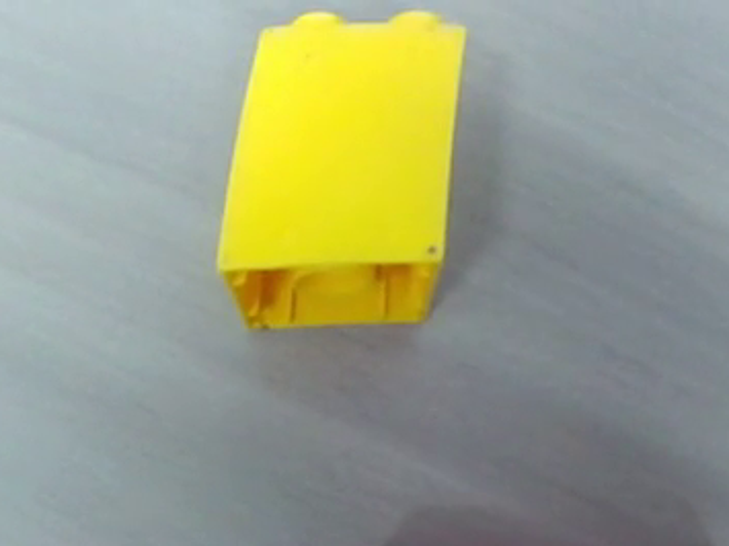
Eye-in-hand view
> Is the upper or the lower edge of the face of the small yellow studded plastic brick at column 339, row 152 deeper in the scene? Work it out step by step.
Normal (right, down, forward): x=0.01, y=-0.33, z=-0.94
Result: the upper edge
